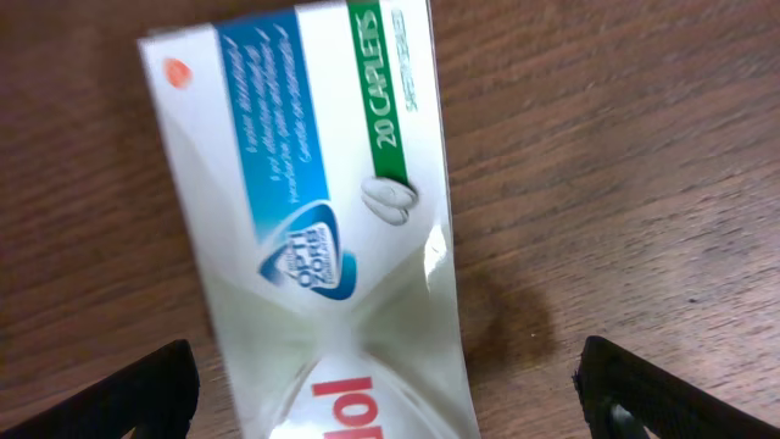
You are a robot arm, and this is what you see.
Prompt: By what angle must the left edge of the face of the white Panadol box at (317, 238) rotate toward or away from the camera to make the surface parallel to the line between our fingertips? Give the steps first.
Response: Normal (right, down, forward): (-0.01, 0.15, -0.99)
Line between the fingertips: (1.00, 0.01, 0.00)
Result: 0 degrees

